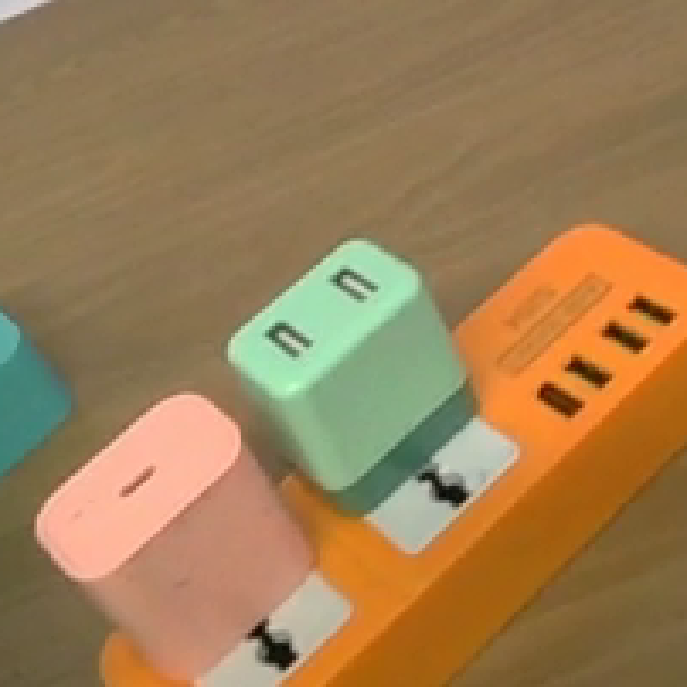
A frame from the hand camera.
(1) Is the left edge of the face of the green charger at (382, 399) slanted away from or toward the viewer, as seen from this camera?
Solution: Toward
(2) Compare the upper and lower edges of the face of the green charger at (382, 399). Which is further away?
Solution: Lower
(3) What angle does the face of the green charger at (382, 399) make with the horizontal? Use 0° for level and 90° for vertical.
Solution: 85°
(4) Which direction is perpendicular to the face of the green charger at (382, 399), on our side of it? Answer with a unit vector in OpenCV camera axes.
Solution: [0.55, 0.38, -0.74]
